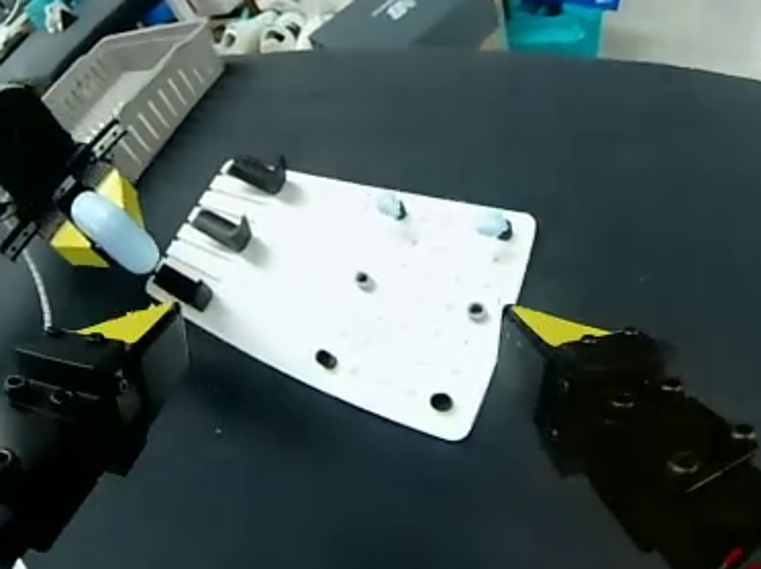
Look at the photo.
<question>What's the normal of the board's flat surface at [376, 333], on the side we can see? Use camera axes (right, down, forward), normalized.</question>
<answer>x=-0.27, y=-0.40, z=-0.87</answer>
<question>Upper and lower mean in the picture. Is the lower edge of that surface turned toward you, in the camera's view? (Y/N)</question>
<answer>Y</answer>
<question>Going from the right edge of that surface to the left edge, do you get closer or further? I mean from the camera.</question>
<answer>Further.</answer>
